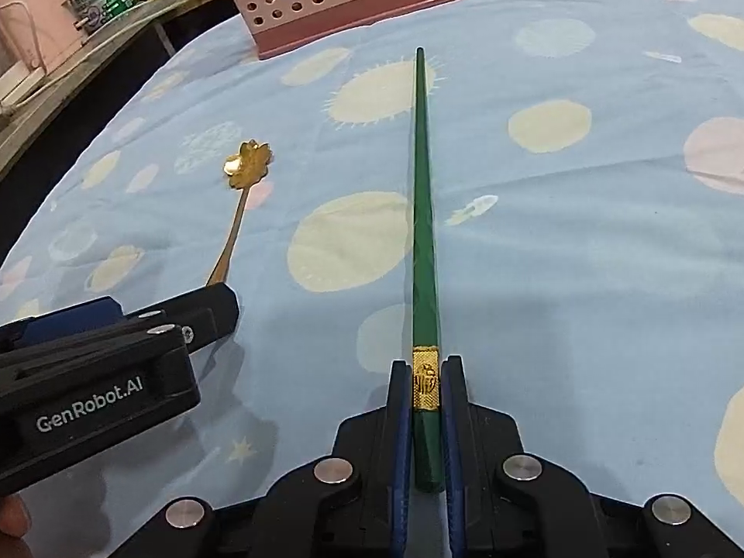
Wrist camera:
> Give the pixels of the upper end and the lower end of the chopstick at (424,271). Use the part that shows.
(418,48) and (430,493)
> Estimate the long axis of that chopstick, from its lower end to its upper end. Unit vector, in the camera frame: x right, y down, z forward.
[0.05, -0.75, 0.65]
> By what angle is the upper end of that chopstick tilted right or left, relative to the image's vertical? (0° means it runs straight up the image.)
left by 2 degrees
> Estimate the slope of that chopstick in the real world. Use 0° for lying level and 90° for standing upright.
1 degree
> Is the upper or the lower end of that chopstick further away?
the upper end
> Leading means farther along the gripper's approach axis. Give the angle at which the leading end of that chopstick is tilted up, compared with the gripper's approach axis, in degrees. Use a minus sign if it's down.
32
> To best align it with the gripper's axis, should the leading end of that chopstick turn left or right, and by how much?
turn it right by 2 degrees
